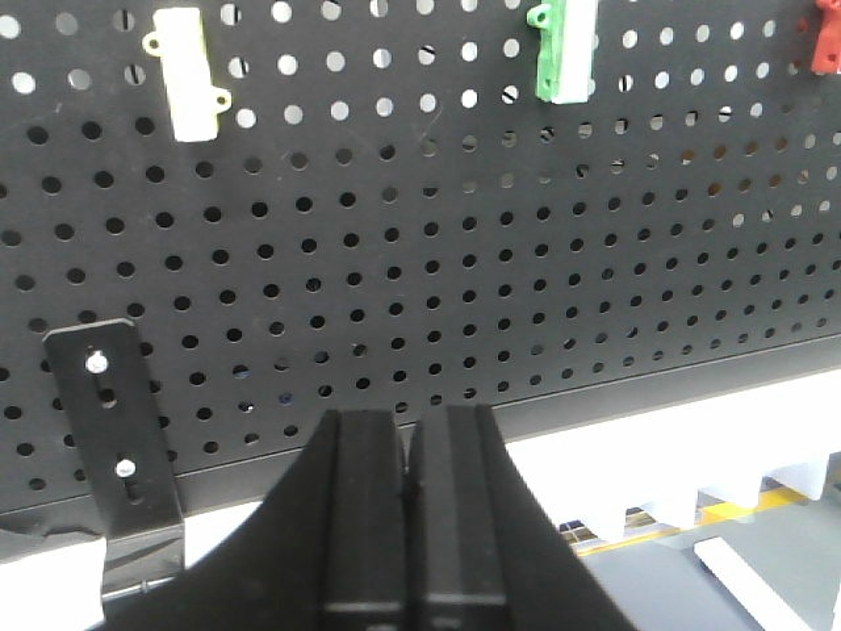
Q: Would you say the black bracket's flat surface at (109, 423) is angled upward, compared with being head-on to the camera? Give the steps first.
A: Normal (right, down, forward): x=0.26, y=0.38, z=-0.89
Result: No.
